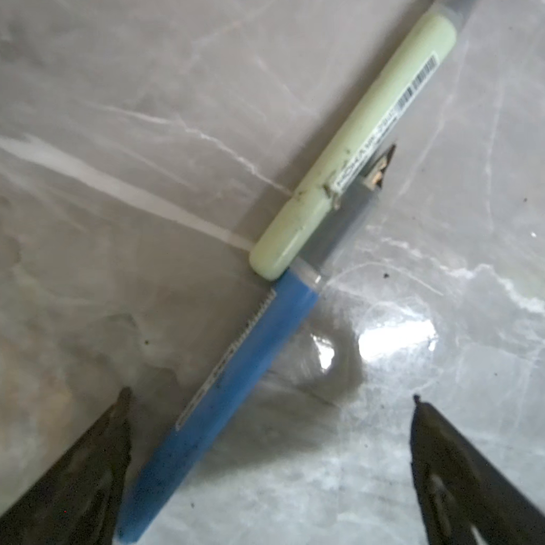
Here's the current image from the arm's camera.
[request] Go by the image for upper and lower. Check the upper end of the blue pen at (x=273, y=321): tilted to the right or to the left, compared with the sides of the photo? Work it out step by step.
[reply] Ends: upper (x=395, y=147); lower (x=120, y=541)
Result: to the right
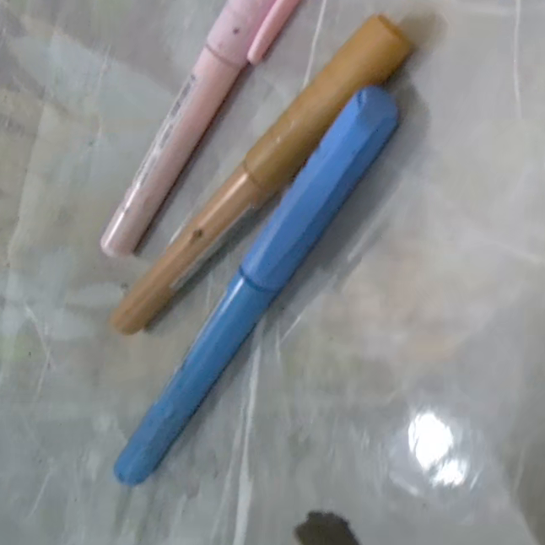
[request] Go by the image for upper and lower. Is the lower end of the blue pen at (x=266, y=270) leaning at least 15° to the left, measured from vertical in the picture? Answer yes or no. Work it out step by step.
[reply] Ends: lower (x=127, y=484); upper (x=383, y=89)
Result: yes
